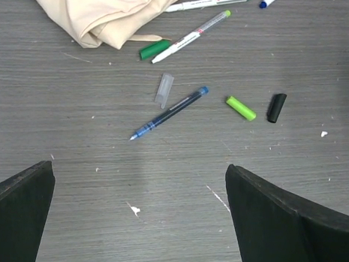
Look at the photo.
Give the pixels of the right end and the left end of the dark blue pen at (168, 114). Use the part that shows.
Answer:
(208, 87) and (129, 139)
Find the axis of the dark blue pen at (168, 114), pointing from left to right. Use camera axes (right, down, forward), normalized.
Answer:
[0.80, -0.55, 0.24]
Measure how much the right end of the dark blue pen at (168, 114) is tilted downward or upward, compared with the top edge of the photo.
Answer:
34° up.
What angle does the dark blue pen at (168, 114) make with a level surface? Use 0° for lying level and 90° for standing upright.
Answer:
0°.
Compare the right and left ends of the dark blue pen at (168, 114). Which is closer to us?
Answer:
Left.
